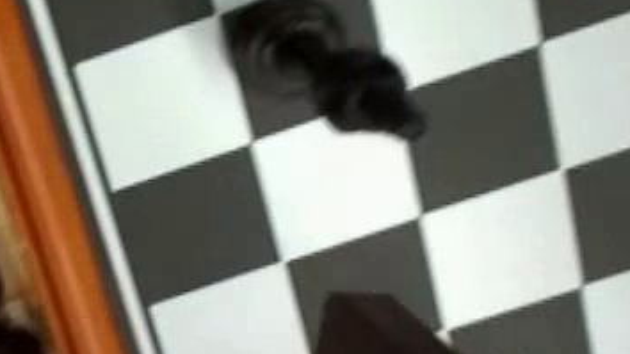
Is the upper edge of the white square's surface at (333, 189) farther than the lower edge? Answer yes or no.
No.
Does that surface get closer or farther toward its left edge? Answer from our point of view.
Closer.
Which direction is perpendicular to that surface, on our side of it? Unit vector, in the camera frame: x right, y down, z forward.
(0.40, 0.38, -0.83)
